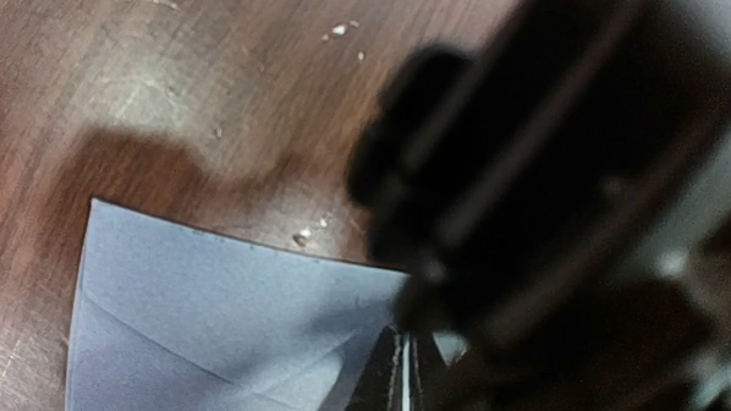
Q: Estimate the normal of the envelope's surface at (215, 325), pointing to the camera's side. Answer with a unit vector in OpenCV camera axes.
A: [0.51, 0.06, -0.86]
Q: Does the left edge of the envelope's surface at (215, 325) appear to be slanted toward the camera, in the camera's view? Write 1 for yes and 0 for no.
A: 1
